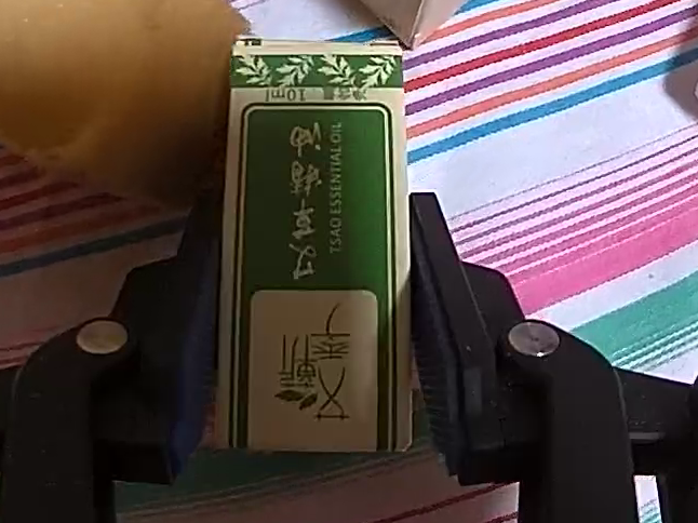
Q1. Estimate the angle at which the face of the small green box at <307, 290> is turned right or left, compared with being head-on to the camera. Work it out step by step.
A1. Normal (right, down, forward): (-0.01, -0.06, -1.00)
Result: left by 4°

